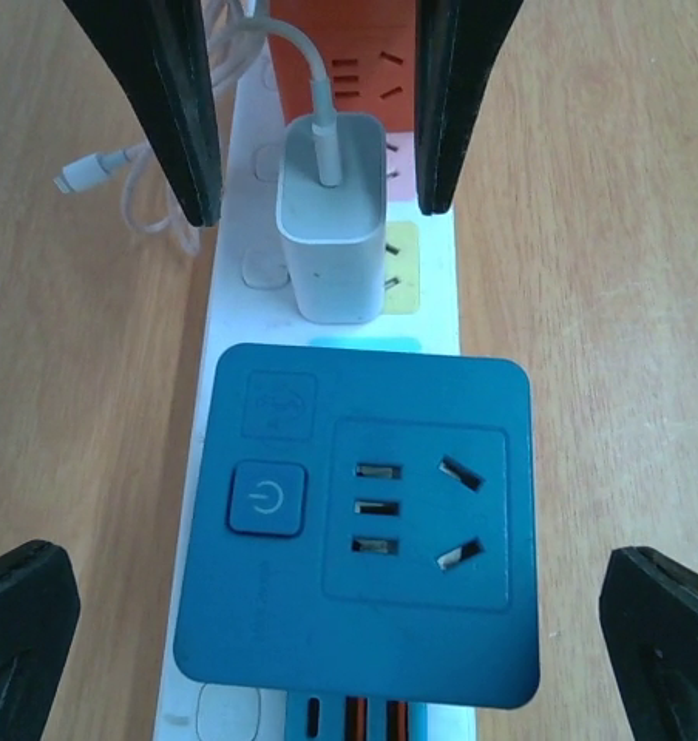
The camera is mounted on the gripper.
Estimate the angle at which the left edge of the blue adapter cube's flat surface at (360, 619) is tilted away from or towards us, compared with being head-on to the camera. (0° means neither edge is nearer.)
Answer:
0°.
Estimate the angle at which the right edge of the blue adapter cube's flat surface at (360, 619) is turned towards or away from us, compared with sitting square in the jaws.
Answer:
Towards by 1°.
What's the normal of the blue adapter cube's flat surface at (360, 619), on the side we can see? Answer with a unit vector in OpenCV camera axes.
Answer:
x=-0.02, y=-0.36, z=-0.93
